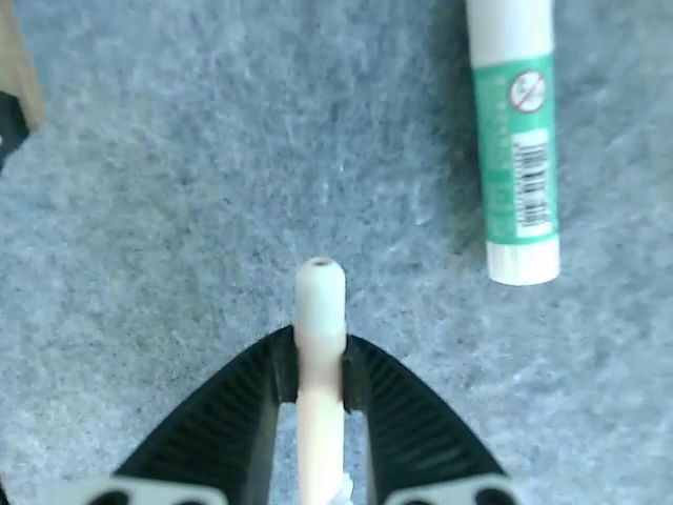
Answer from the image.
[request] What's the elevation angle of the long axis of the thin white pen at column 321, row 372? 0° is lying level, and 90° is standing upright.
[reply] 2 deg
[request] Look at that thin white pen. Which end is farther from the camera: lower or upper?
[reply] Lower
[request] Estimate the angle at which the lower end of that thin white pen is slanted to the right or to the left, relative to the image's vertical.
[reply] Right by 1 deg
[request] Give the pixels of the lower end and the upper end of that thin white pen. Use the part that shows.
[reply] column 322, row 504 and column 320, row 257
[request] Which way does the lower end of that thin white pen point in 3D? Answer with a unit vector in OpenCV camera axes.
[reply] (0.00, 0.95, 0.32)
